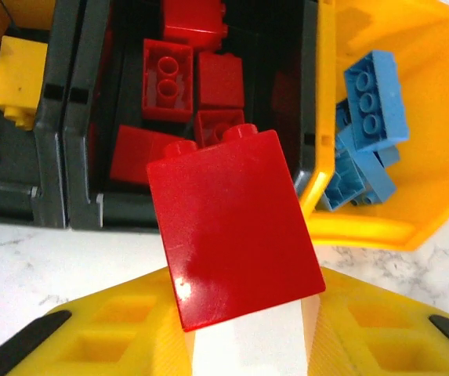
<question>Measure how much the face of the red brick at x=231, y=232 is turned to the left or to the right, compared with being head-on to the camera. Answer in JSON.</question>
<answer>{"direction": "left", "degrees": 3}</answer>
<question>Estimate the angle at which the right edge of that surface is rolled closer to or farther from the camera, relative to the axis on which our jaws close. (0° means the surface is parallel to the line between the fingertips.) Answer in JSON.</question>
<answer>{"direction": "farther", "degrees": 1}</answer>
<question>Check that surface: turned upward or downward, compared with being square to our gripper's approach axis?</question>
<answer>Up</answer>
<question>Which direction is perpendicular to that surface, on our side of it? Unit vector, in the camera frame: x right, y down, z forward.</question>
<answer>(-0.07, -0.13, -0.99)</answer>
